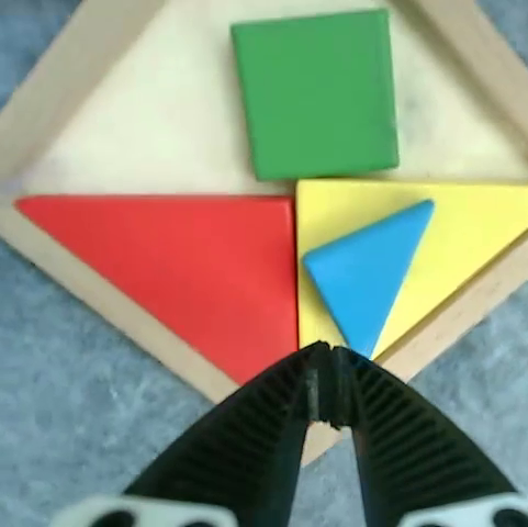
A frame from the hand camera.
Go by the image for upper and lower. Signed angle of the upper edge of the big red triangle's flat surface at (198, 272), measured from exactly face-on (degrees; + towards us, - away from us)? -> 21
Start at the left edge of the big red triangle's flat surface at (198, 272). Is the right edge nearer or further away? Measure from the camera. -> Nearer.
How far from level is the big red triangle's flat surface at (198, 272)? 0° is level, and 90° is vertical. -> 1°.
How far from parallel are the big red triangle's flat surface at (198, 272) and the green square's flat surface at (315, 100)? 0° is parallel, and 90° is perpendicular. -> 1°.
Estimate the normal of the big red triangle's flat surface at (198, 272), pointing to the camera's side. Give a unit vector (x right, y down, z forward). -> x=-0.18, y=0.32, z=-0.93
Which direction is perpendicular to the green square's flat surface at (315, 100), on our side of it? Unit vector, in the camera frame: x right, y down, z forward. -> x=-0.19, y=0.32, z=-0.93
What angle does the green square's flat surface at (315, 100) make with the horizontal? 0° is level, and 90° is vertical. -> 1°.
